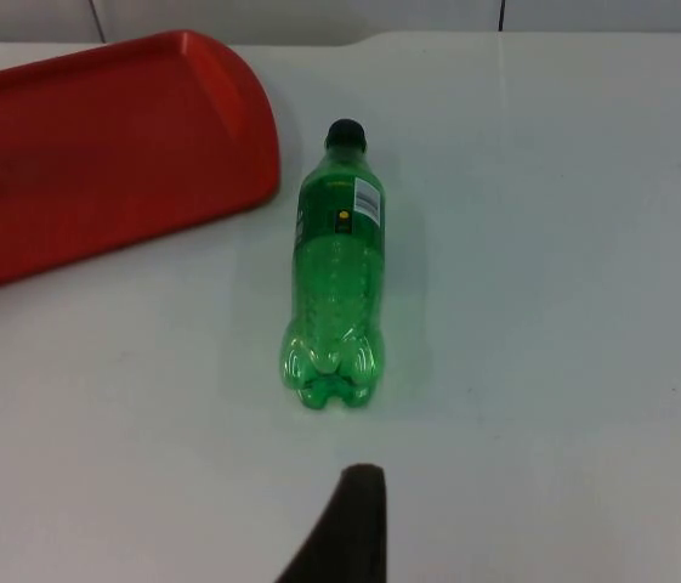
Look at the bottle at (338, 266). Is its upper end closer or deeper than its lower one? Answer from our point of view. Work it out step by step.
Ends: upper (342, 119); lower (332, 409)
Axis, lower to upper (right, down, forward): x=0.03, y=-0.81, z=0.58
Result: deeper
